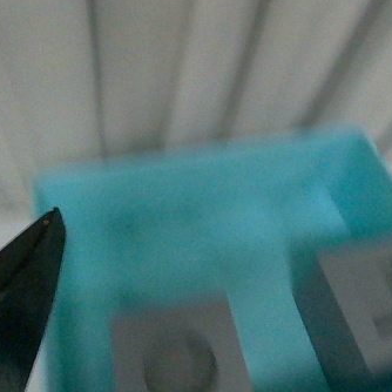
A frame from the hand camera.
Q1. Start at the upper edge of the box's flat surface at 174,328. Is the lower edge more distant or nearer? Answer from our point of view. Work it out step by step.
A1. Normal (right, down, forward): (0.10, -0.54, -0.84)
Result: Nearer

